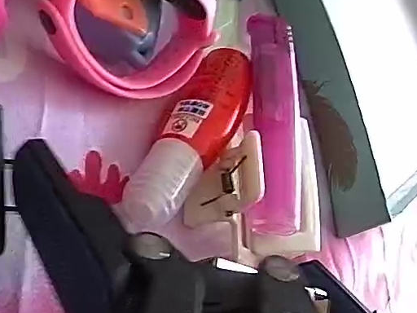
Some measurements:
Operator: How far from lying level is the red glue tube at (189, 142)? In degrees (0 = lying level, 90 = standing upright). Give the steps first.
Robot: Ends: lower (131, 228); upper (238, 50)
Axis, upper to lower (right, down, forward): [-0.42, 0.71, -0.57]
Up: [0.72, -0.26, -0.64]
Result: 7 deg
